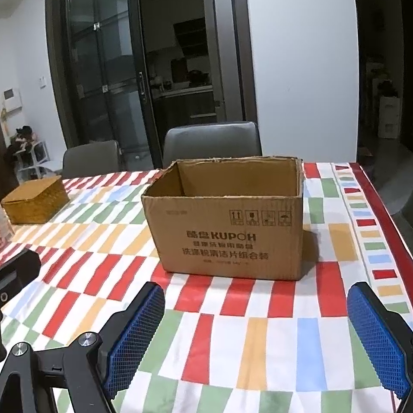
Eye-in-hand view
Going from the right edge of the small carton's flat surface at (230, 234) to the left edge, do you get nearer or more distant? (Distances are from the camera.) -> more distant
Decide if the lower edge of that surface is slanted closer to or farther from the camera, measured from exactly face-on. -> farther
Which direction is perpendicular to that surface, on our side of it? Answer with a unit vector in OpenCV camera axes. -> x=-0.30, y=0.53, z=-0.80
